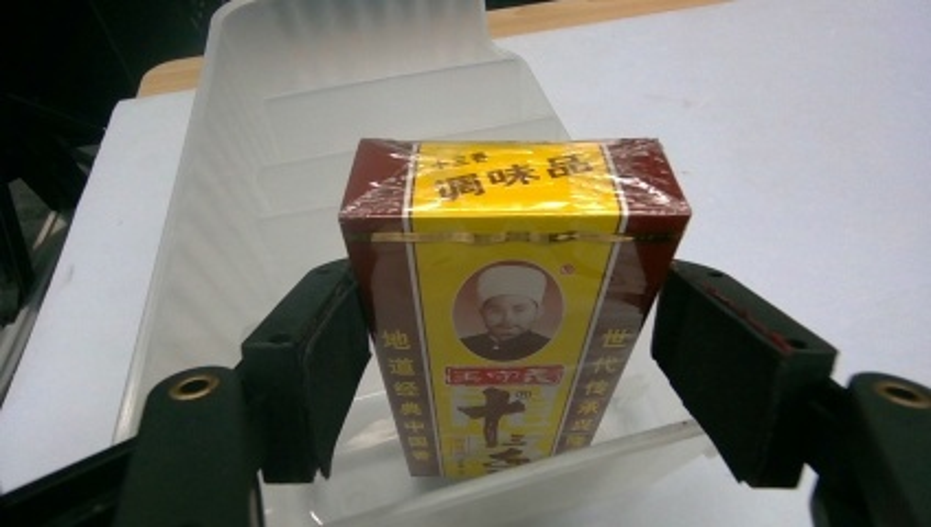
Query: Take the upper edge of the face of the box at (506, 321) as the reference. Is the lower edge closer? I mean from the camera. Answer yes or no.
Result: No
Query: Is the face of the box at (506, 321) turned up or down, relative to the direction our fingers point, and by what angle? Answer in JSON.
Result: {"direction": "down", "degrees": 24}
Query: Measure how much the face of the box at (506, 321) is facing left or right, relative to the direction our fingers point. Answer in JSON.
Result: {"direction": "none", "degrees": 0}
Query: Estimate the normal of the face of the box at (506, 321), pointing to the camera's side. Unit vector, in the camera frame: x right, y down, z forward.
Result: (0.00, 0.66, -0.75)
